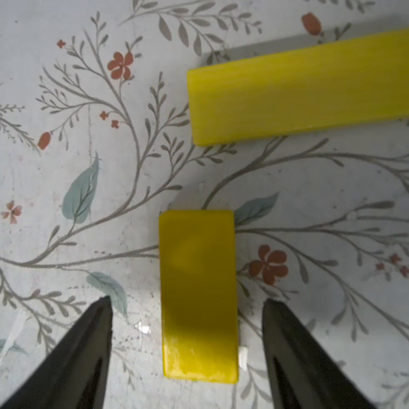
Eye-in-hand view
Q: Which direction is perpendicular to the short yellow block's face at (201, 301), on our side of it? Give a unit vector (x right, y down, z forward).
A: (-0.12, 0.13, -0.98)
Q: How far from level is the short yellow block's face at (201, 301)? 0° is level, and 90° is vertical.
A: 1 degree
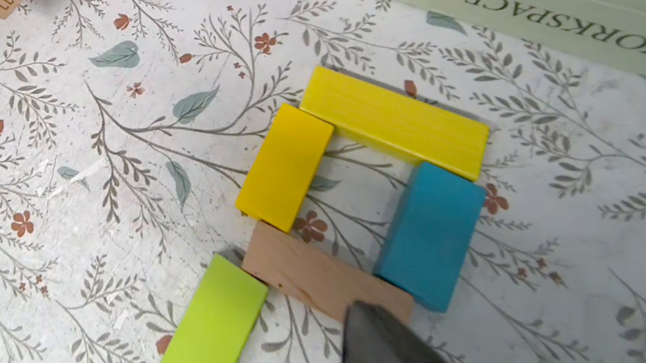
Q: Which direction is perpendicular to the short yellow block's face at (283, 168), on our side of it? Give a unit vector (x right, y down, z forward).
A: (0.17, -0.23, -0.96)
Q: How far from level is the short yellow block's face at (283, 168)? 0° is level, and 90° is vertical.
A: 1 degree
